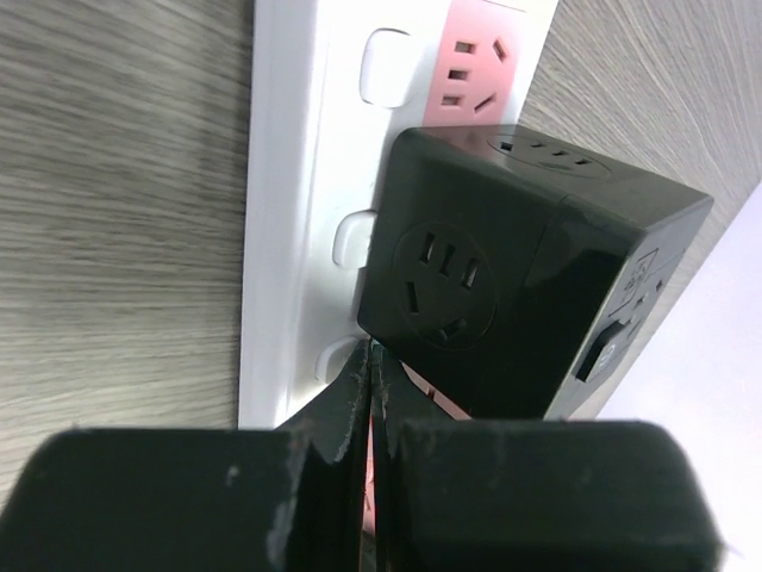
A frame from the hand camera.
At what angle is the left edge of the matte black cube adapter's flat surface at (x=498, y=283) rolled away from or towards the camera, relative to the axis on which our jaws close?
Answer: Away by 46 deg.
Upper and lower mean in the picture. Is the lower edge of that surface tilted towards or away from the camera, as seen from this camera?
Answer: Away.
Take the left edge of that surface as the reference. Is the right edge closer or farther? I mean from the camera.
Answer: Closer.
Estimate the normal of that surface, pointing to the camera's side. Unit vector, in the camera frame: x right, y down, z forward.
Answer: (-0.72, 0.20, -0.67)
